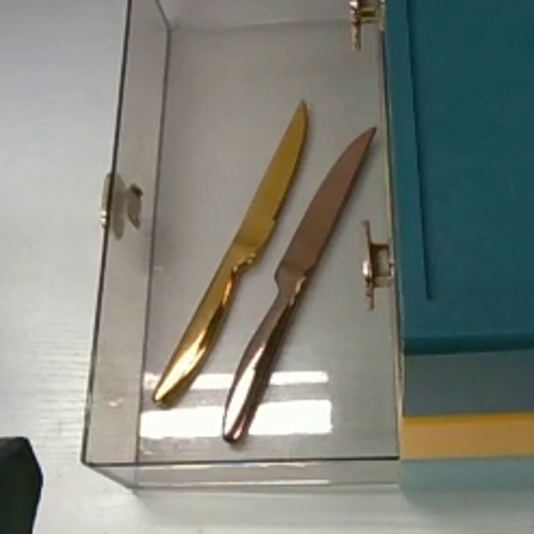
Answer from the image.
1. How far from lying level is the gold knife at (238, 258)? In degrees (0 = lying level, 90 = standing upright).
0°
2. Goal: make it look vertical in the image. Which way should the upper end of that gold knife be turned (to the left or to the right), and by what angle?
turn it 27° left
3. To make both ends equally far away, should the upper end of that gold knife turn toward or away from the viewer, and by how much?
turn it 19° toward the viewer
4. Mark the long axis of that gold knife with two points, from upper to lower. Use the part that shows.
(313, 108) and (164, 407)
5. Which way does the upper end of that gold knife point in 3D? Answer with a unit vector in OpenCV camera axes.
[0.42, -0.85, 0.33]
